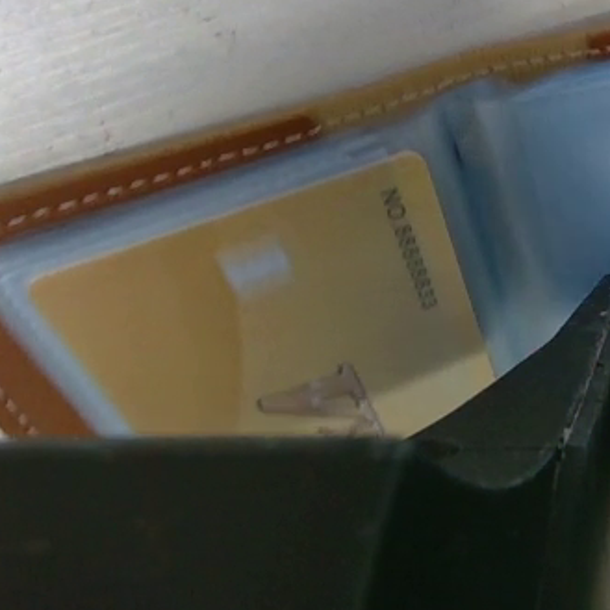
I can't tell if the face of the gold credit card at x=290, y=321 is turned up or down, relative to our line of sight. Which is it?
down
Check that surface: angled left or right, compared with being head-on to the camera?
right
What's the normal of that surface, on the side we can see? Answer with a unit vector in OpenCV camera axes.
(0.12, 0.59, -0.80)
